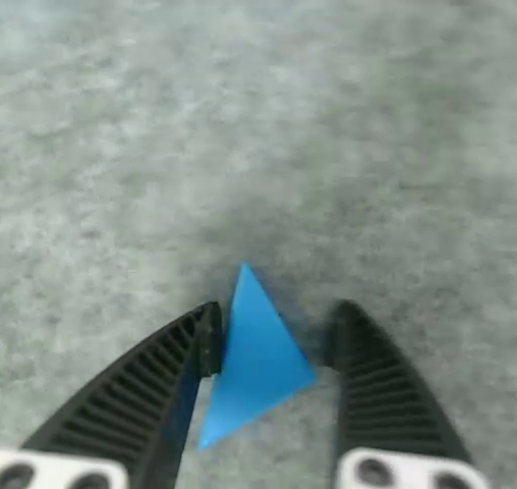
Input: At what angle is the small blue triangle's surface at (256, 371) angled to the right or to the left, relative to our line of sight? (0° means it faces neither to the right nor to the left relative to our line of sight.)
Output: left by 5 degrees
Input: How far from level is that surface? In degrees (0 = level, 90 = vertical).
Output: 4 degrees
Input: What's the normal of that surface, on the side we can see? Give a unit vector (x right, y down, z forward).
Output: (-0.08, -0.04, -1.00)
